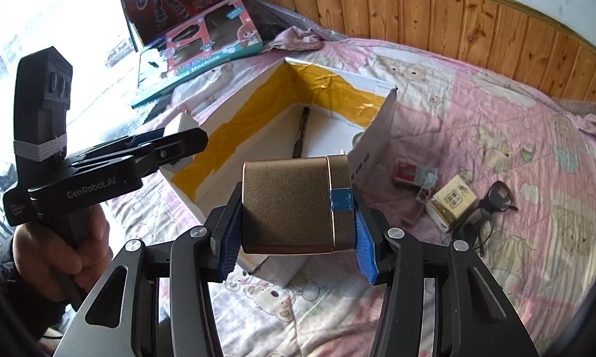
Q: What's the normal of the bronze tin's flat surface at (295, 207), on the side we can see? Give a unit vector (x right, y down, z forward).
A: [-0.13, -0.31, -0.94]
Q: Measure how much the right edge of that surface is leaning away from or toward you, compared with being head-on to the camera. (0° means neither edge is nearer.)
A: 8° toward me
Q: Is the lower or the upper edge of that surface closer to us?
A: The lower edge
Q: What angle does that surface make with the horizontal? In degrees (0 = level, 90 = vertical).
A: 15°
